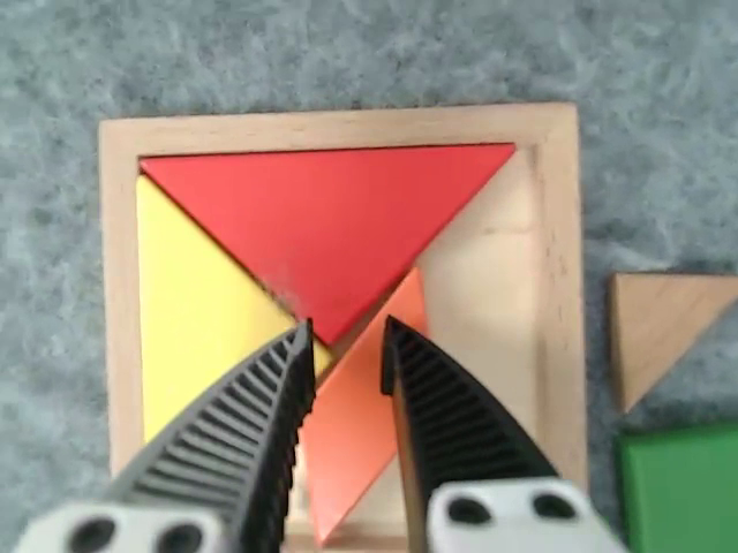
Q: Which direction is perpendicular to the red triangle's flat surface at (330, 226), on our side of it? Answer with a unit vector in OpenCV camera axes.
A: x=-0.03, y=-0.04, z=-1.00
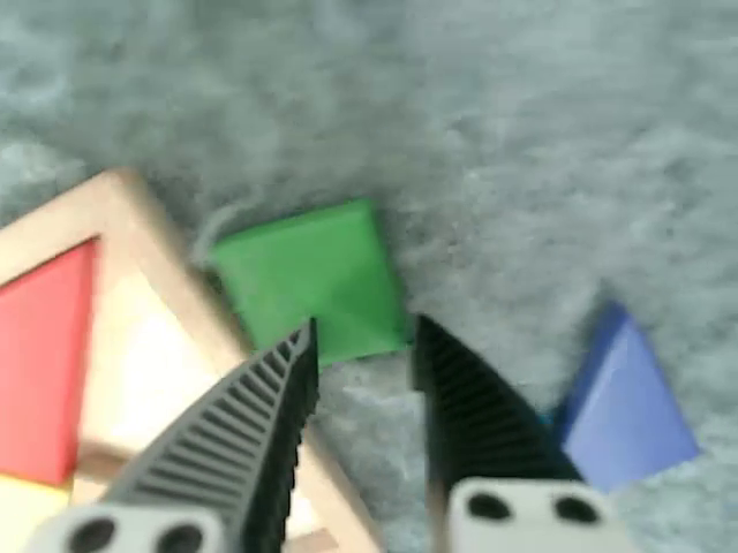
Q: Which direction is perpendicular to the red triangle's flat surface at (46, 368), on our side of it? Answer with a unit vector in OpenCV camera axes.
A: x=-0.02, y=0.37, z=-0.93
